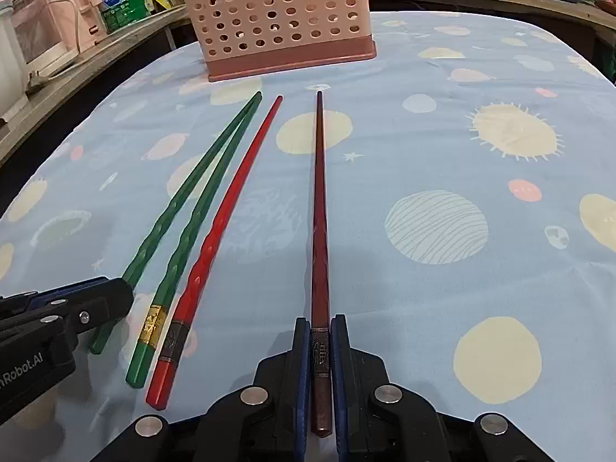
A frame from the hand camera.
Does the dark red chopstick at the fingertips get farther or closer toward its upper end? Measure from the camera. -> Farther
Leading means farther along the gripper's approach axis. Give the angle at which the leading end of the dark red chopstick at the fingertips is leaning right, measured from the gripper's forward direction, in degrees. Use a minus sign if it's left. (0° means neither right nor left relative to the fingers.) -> -1
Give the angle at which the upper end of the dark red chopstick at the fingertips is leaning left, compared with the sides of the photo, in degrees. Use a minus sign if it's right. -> 0
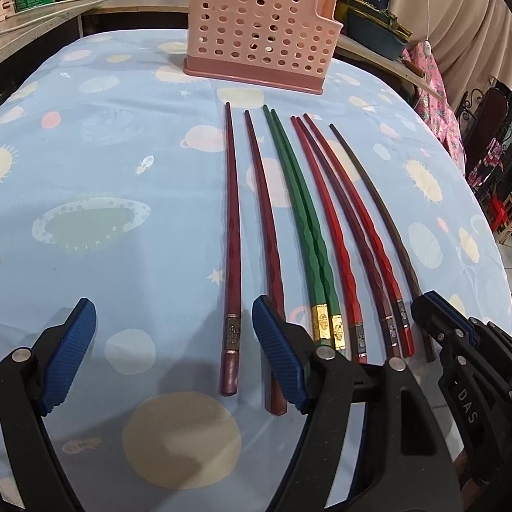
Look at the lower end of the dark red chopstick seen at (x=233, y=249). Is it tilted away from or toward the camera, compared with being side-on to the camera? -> Toward
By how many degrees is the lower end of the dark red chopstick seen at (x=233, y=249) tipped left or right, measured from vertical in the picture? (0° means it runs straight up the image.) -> 0°
